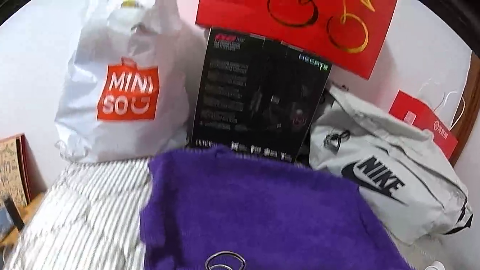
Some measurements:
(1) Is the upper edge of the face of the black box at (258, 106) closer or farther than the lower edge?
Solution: Closer.
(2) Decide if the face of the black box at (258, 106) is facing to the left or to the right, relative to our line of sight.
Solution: To the right.
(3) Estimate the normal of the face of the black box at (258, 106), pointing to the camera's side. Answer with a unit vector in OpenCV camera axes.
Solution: [0.08, 0.38, -0.92]
